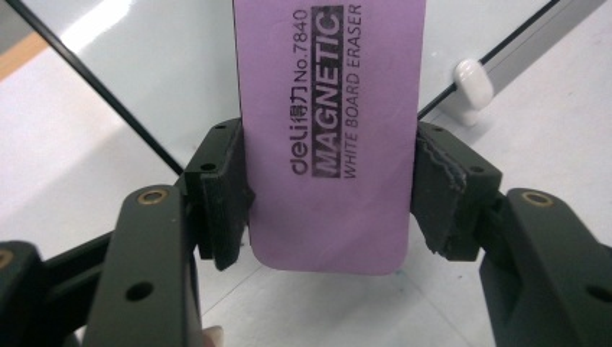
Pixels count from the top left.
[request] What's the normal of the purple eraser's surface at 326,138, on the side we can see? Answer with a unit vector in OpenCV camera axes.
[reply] (-0.10, 0.26, -0.96)
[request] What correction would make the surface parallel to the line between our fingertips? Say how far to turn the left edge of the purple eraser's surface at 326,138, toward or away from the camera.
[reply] Turn it toward the camera by 6 degrees
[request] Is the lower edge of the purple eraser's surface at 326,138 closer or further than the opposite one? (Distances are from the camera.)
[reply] Further
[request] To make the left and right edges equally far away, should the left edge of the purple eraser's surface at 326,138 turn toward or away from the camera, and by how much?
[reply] Turn it toward the camera by 2 degrees
